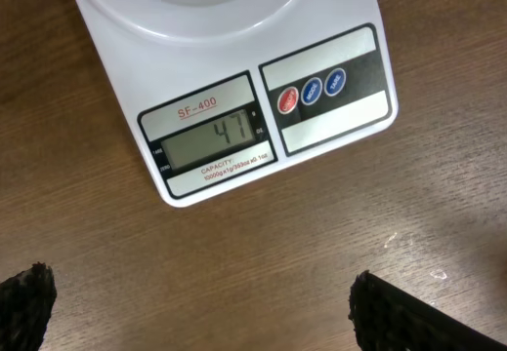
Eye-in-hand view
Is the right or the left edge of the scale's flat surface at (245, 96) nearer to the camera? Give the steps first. Normal (right, down, forward): (0.21, 0.26, -0.94)
Result: the left edge
